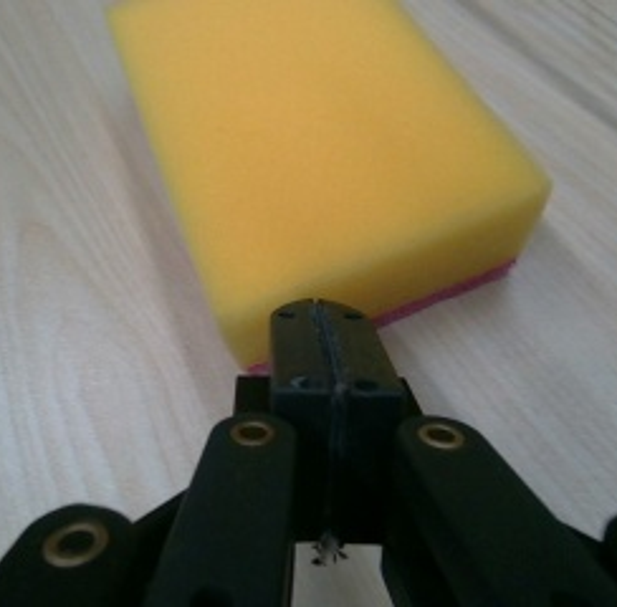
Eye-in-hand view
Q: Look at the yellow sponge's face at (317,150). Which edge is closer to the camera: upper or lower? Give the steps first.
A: Normal (right, down, forward): (-0.08, -0.42, -0.91)
Result: Lower.
